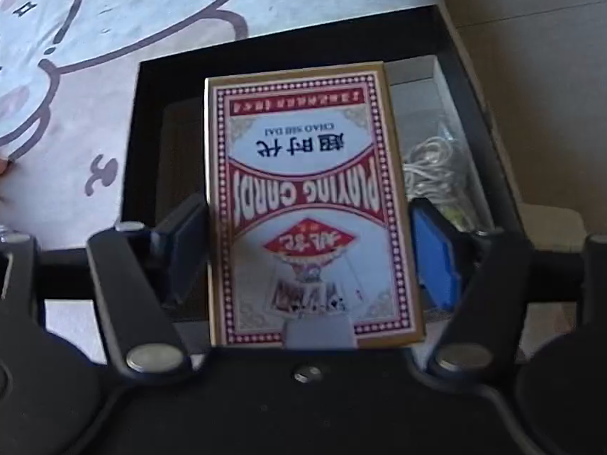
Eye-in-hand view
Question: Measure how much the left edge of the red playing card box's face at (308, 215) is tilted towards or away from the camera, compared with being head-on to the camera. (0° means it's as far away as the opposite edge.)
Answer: 3 degrees away

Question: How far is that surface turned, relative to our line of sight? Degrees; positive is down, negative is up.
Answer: -16

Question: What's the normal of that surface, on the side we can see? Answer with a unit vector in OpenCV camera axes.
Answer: [-0.06, -0.26, -0.96]

